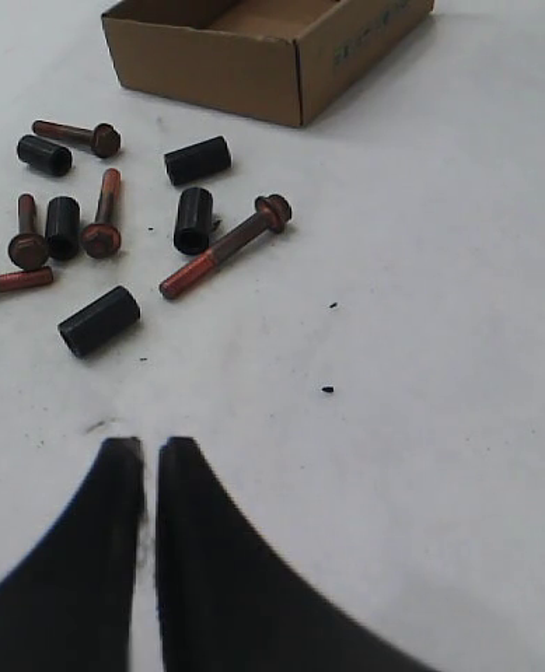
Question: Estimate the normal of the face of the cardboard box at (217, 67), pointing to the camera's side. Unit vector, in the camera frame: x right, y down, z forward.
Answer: (-0.55, 0.66, -0.50)

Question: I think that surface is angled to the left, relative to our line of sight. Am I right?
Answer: Yep

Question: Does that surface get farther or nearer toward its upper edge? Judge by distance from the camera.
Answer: Nearer

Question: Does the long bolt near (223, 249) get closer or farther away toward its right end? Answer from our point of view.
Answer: Farther away

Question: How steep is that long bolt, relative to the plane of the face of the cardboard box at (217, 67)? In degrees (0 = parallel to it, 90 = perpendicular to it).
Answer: 77 deg

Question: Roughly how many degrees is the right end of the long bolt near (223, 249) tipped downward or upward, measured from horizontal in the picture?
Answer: Up by 38 deg

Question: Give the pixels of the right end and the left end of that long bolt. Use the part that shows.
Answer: (286, 200) and (163, 296)

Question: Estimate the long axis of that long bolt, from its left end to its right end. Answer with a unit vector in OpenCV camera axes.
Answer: (0.71, -0.61, 0.36)

